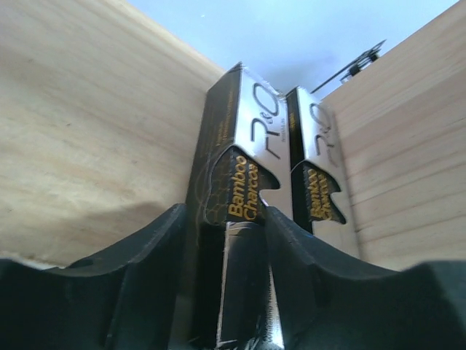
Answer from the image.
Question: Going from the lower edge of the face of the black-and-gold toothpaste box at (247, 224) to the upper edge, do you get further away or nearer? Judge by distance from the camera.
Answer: further away

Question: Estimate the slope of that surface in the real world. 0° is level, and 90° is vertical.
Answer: 0°

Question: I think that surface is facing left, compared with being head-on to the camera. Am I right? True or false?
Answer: false

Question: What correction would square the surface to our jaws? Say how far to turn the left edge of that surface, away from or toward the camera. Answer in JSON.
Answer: {"turn": "away", "degrees": 37}

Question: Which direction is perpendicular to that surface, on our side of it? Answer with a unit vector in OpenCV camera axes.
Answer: x=0.62, y=-0.42, z=-0.66

